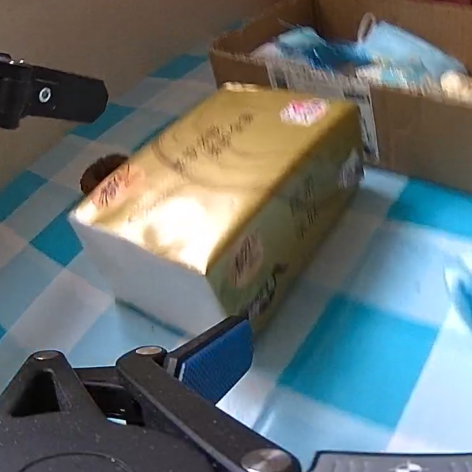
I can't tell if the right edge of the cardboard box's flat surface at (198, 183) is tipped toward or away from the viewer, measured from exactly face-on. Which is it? Toward
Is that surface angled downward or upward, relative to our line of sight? Up
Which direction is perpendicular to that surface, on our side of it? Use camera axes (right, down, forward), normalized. [-0.25, -0.70, -0.67]
